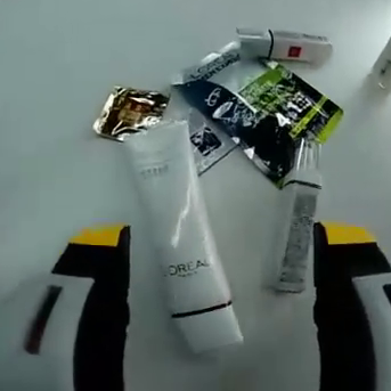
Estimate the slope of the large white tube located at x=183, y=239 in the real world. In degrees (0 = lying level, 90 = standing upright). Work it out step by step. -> Ends: upper x=156, y=124; lower x=221, y=347
Axis, lower to upper (right, down, forward): [-0.26, -0.89, 0.37]
Up: [-0.04, -0.26, -0.96]
Result: 6 degrees.
